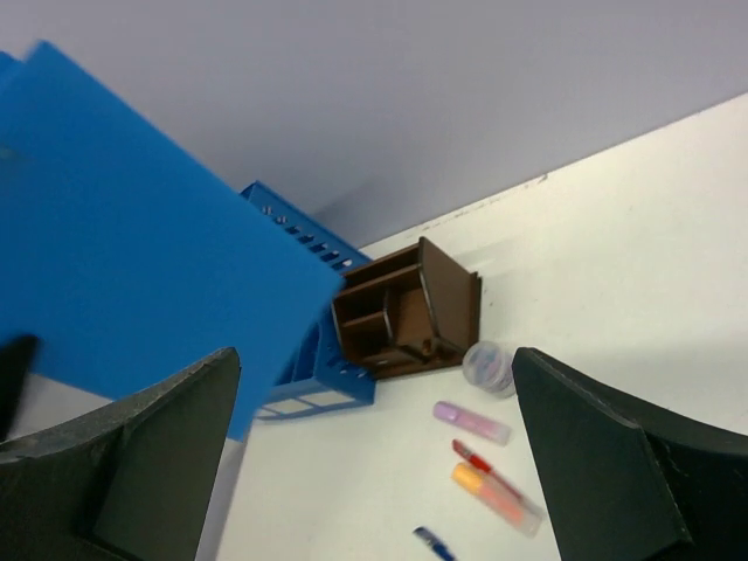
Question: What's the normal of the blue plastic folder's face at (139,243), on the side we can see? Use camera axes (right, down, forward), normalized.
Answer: [0.62, 0.15, -0.77]

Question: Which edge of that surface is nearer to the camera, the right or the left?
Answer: left

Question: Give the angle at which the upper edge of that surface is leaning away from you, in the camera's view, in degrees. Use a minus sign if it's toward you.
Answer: -5

